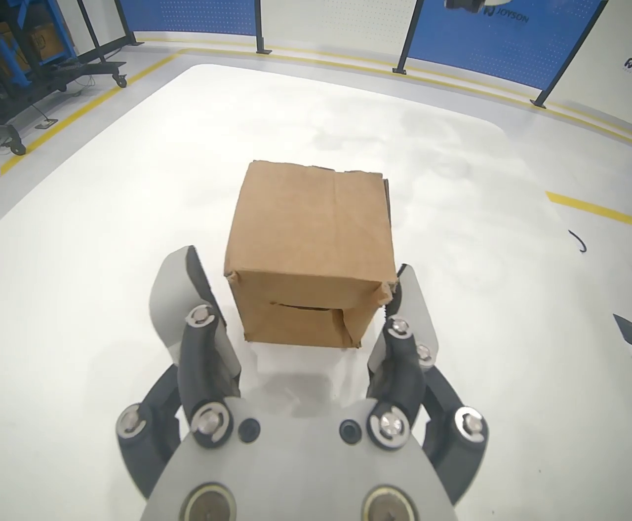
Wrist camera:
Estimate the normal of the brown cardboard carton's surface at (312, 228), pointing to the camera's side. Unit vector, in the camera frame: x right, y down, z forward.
x=0.11, y=-0.60, z=-0.79

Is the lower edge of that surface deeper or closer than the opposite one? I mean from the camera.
closer

